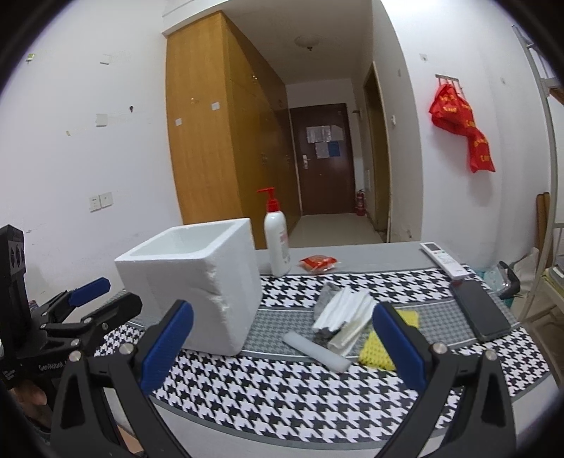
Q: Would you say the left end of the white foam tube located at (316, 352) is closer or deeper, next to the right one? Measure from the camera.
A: Deeper
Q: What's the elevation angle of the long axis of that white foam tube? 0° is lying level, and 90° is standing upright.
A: 0°
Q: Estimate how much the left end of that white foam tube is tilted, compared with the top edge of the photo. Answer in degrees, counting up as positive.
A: 28
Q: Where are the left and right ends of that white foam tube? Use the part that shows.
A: (284, 334) and (348, 368)
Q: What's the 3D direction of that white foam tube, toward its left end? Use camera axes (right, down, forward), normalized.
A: (-0.70, -0.12, 0.71)
